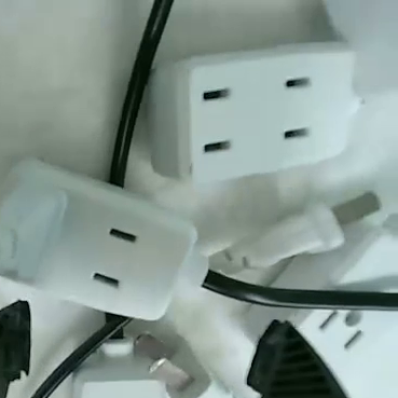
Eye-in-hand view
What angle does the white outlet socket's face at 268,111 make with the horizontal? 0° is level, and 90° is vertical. 4°.
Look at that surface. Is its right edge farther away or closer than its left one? Farther away.
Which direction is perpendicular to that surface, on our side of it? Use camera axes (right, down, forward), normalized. [0.47, 0.16, -0.87]
